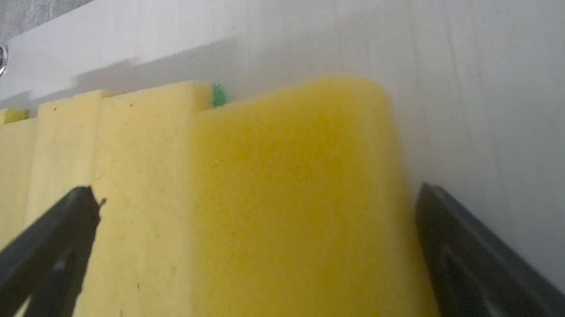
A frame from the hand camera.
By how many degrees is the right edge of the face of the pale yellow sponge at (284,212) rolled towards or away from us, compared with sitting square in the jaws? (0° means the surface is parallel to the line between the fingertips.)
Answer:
38° towards us
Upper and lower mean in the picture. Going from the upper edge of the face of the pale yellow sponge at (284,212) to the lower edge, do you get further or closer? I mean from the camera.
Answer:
Further
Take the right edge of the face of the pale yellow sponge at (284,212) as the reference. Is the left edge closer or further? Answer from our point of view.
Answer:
Further
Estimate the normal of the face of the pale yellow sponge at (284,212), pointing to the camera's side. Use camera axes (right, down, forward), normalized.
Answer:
[-0.55, 0.08, -0.83]
